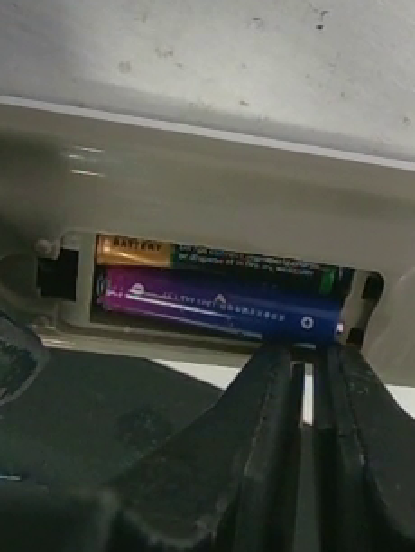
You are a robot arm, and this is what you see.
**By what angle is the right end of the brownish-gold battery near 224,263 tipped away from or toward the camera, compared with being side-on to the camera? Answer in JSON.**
{"direction": "away", "degrees": 5}

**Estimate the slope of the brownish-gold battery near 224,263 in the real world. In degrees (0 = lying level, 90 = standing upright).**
0°

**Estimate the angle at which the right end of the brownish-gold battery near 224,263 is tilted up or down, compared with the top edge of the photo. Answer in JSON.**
{"direction": "down", "degrees": 9}

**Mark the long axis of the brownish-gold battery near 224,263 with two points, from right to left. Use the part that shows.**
348,282 and 96,244

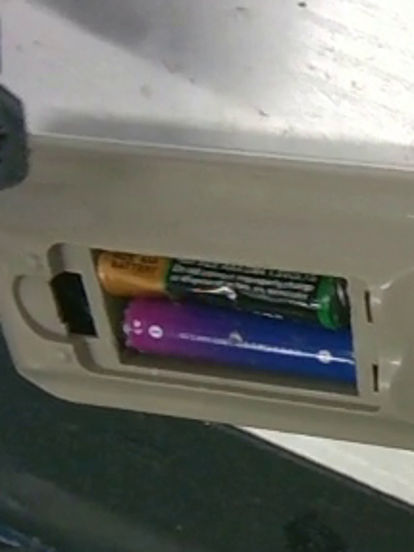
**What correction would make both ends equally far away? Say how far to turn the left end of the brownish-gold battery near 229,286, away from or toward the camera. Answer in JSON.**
{"turn": "toward", "degrees": 33}

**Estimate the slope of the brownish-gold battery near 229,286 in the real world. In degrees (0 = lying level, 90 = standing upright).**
1°

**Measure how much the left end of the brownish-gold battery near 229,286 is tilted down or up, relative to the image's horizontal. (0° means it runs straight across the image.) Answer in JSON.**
{"direction": "up", "degrees": 8}

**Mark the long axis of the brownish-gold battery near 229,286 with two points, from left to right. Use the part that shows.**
94,267 and 350,304

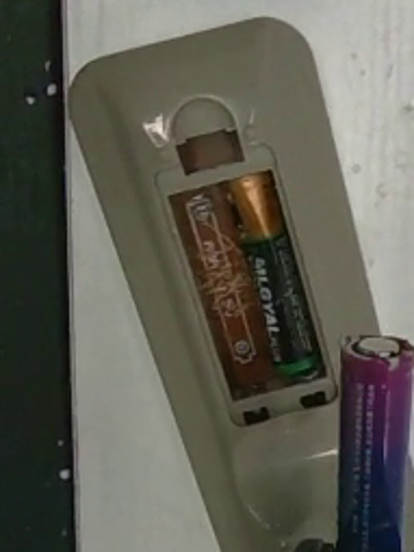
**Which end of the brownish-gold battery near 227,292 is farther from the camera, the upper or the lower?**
The lower end

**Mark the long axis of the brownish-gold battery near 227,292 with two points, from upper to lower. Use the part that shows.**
197,188 and 257,392

